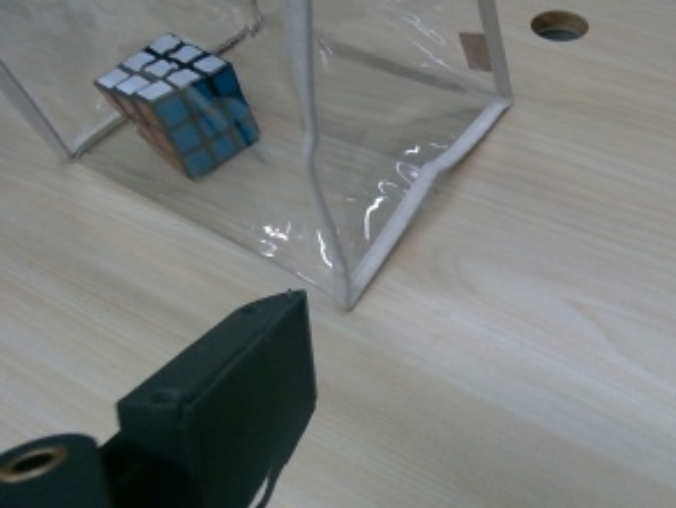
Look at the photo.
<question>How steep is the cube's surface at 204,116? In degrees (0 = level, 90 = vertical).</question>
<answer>90°.</answer>
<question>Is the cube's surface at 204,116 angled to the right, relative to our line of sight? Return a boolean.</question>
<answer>True</answer>
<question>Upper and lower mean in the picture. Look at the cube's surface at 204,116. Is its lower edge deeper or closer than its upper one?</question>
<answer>Deeper.</answer>
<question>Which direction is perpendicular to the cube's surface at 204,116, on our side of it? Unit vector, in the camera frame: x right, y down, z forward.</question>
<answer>[0.66, 0.47, -0.58]</answer>
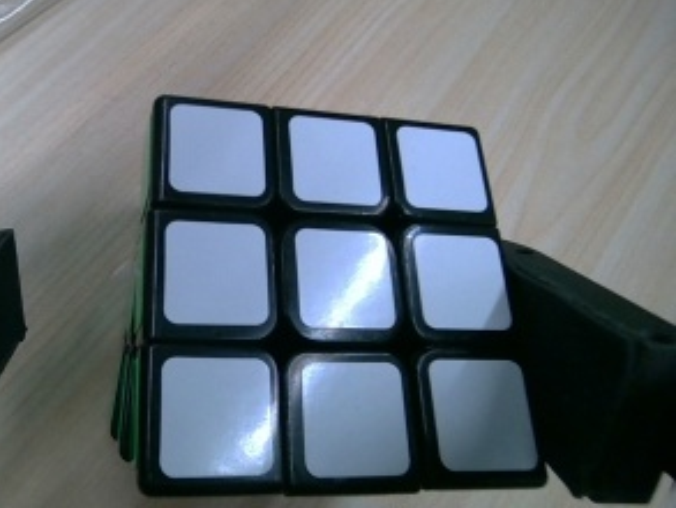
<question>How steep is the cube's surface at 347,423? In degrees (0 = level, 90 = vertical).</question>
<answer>2°.</answer>
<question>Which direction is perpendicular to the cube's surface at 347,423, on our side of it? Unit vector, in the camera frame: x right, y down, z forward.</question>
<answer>[0.39, -0.27, -0.88]</answer>
